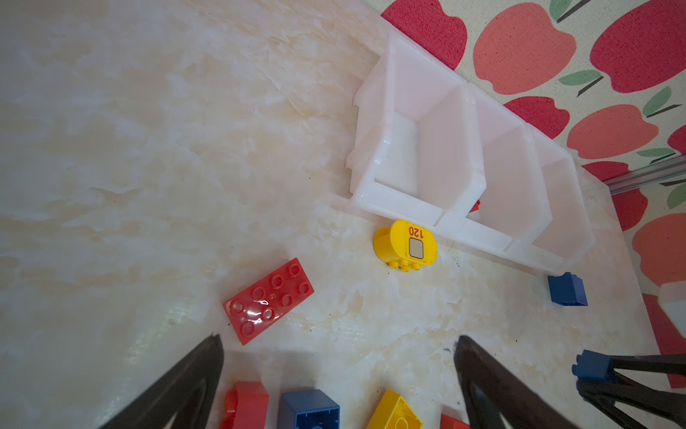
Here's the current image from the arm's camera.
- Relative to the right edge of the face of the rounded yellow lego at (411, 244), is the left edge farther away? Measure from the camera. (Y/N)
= N
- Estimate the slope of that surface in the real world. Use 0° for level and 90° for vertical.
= 1°
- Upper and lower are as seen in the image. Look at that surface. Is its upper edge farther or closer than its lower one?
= farther
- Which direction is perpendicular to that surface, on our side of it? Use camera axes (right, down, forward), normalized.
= x=0.44, y=-0.28, z=-0.85
